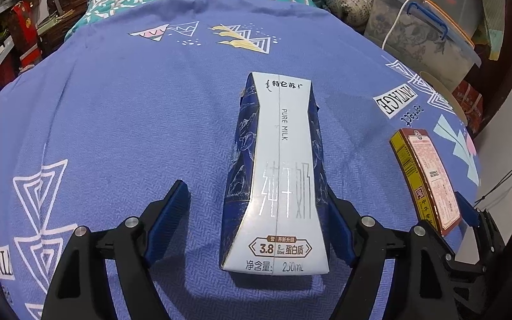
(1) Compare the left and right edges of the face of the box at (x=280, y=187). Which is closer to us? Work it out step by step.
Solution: Normal (right, down, forward): [0.08, -0.48, -0.88]
Result: The left edge
